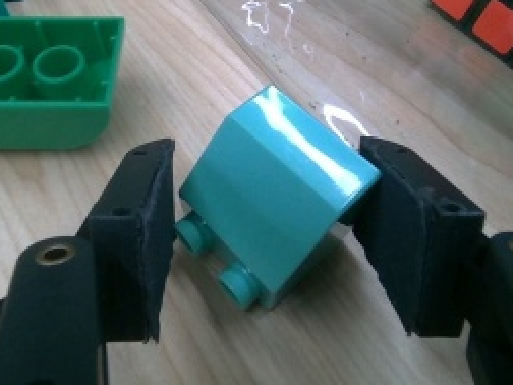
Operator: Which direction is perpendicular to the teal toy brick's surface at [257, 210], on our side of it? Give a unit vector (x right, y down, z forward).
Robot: x=-0.44, y=0.09, z=-0.89
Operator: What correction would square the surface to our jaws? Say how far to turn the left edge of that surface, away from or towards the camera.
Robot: turn it 30 degrees towards the camera
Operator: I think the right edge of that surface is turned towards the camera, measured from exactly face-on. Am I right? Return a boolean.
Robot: true
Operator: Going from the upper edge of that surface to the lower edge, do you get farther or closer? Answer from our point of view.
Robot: farther
